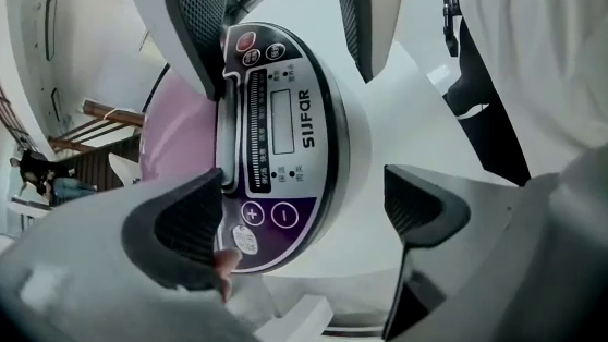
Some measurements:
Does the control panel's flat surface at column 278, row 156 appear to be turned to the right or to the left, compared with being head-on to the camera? To the left.
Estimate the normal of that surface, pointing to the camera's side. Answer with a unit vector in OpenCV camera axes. x=-0.20, y=0.13, z=-0.97
